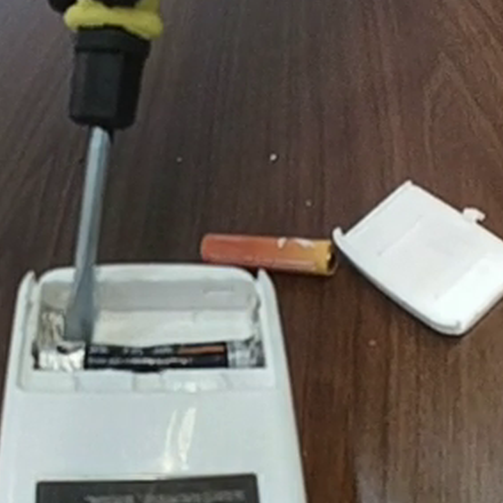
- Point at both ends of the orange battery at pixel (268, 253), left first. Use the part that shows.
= (201, 247) and (335, 259)
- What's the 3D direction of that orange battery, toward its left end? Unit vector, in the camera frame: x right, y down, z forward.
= x=-0.87, y=-0.07, z=0.49
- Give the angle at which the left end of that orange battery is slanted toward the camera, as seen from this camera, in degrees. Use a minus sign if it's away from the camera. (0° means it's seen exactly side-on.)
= -28
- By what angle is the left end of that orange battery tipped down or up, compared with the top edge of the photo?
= 5 degrees up
